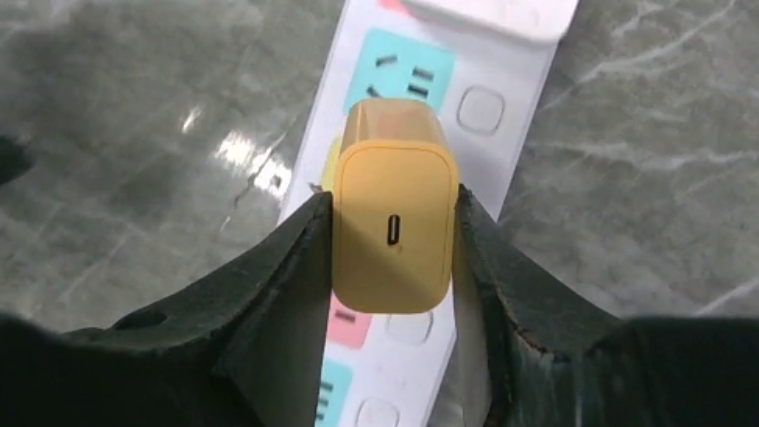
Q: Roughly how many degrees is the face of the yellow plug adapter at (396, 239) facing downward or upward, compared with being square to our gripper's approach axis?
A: upward by 42°
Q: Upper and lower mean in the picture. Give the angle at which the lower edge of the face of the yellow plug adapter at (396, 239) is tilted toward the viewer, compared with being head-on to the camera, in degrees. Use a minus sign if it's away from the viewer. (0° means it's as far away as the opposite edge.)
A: -19
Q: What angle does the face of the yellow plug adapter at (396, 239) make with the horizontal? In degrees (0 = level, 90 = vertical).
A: 7°
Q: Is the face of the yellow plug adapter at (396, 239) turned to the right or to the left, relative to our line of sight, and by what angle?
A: to the left by 1°
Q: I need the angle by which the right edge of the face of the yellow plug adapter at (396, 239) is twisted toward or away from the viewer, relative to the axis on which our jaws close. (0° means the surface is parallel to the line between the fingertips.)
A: away from the viewer by 1°
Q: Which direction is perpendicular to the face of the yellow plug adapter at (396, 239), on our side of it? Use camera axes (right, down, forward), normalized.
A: x=-0.05, y=0.28, z=-0.96
